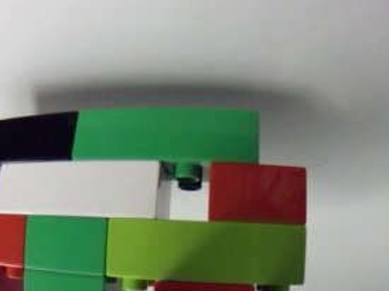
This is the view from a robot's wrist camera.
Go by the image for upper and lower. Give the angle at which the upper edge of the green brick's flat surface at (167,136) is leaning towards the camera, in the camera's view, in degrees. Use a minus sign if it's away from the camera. -21
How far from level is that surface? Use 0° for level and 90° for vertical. 68 degrees
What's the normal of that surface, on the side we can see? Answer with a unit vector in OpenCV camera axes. (-0.04, -0.34, -0.94)
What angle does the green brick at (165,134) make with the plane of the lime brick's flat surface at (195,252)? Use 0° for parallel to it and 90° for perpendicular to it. 0 degrees
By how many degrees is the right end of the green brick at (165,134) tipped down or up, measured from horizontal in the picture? 0 degrees
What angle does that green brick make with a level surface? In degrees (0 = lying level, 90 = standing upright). 4 degrees
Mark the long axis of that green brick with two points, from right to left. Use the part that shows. (259,137) and (72,137)
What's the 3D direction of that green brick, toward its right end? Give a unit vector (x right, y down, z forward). (1.00, 0.02, -0.05)
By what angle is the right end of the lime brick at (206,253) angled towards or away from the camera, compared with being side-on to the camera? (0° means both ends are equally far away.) 1 degree towards
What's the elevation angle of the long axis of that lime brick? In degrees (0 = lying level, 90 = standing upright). 3 degrees
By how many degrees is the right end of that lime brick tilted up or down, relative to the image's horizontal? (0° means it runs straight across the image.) 3 degrees down
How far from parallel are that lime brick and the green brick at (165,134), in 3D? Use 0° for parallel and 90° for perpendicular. 1 degree
